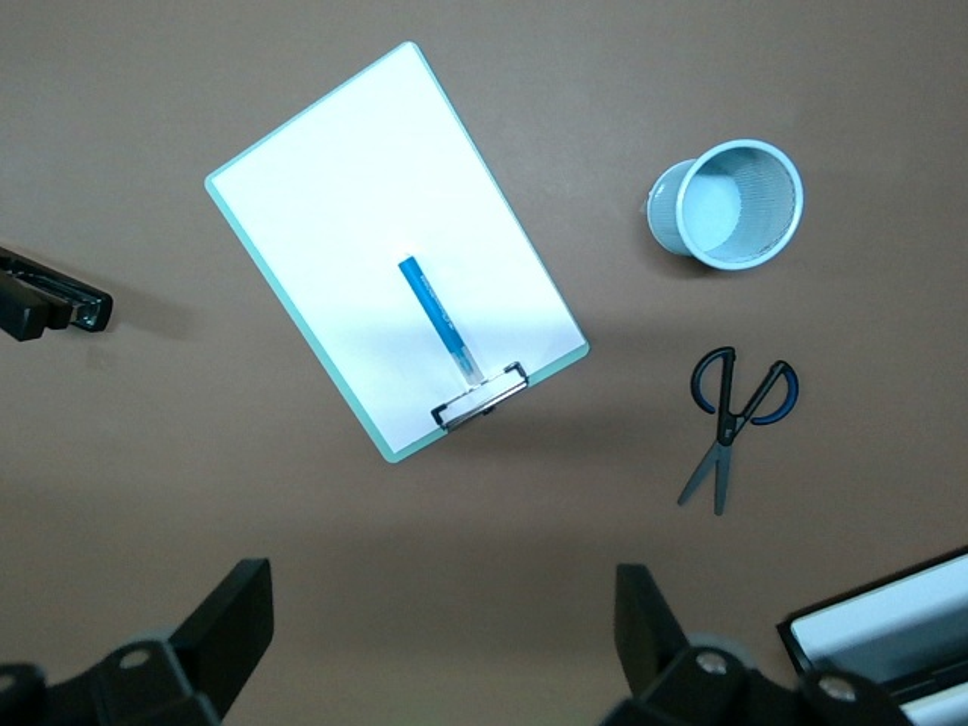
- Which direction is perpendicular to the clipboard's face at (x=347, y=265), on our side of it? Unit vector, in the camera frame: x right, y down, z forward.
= (-0.04, 0.20, -0.98)
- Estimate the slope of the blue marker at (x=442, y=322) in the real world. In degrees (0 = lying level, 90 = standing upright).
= 6 deg.
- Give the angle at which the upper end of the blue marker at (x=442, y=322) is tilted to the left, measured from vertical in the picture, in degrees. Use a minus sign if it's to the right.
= 31
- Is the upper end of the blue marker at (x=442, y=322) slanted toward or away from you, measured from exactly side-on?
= Toward.
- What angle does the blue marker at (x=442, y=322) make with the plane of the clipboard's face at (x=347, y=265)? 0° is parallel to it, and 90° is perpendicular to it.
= 6 deg.
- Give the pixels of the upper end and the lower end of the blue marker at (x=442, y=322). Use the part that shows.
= (x=404, y=259) and (x=479, y=384)
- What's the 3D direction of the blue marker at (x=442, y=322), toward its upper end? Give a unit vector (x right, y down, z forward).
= (-0.49, -0.83, -0.26)
